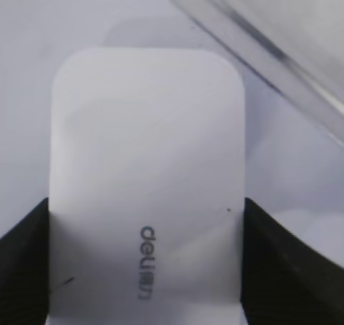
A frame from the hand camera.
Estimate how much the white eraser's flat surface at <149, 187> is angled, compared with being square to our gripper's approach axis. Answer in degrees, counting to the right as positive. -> 0
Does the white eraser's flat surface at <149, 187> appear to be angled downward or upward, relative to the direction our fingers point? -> up
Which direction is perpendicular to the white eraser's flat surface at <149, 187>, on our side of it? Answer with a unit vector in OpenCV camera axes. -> (0.10, 0.03, -0.99)
